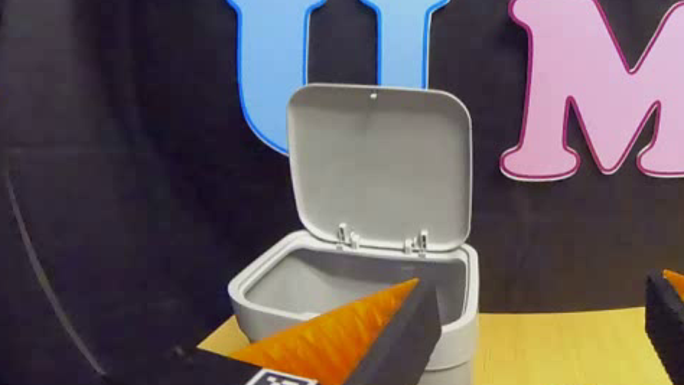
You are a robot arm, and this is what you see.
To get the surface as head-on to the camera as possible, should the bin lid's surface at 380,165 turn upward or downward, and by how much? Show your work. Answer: Normal (right, down, forward): (-0.28, 0.38, -0.88)
Result: Turn it up by 19°
